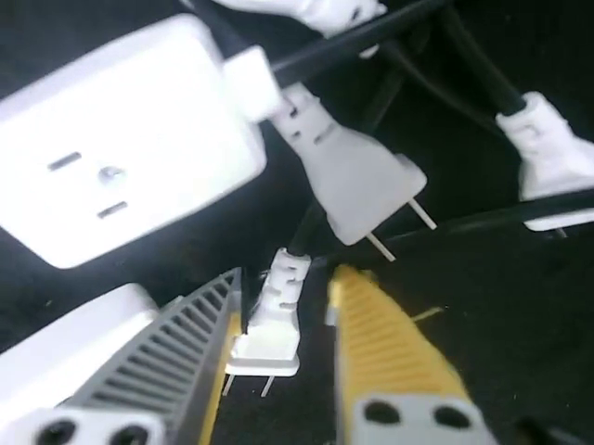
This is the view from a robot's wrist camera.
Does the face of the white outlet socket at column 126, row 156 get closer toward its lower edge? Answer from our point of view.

No.

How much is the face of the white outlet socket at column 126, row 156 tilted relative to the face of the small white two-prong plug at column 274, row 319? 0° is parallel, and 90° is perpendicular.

12 degrees.

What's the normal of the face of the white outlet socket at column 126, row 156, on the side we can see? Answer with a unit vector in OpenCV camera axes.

(0.18, 0.60, -0.78)

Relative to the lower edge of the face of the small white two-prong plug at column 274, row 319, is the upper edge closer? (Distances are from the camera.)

Yes.

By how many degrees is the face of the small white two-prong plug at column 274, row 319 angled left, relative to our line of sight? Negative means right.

0

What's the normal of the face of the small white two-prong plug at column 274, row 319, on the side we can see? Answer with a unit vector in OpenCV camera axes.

(0.04, 0.48, -0.88)

